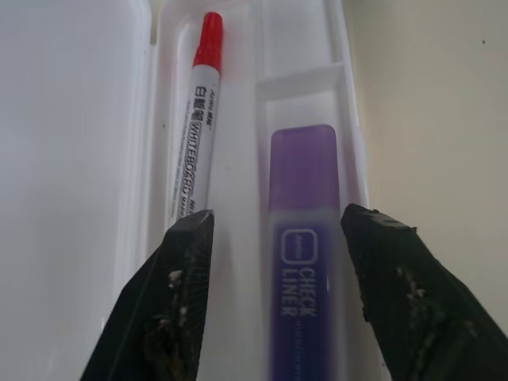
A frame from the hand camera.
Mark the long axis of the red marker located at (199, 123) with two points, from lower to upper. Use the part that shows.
(187, 222) and (214, 12)

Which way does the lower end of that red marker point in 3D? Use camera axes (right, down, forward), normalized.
[-0.09, 0.98, -0.16]

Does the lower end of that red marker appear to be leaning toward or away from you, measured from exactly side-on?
toward

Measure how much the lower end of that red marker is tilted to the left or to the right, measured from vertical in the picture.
7 degrees left

